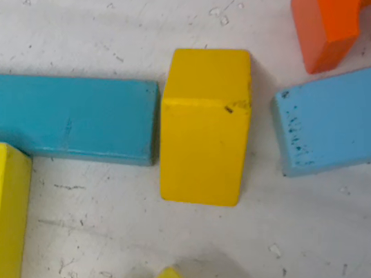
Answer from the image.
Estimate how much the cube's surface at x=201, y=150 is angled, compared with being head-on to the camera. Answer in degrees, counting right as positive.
-3
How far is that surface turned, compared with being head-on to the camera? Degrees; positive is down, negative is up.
32
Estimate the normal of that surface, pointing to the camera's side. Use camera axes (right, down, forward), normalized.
x=-0.07, y=0.51, z=-0.86
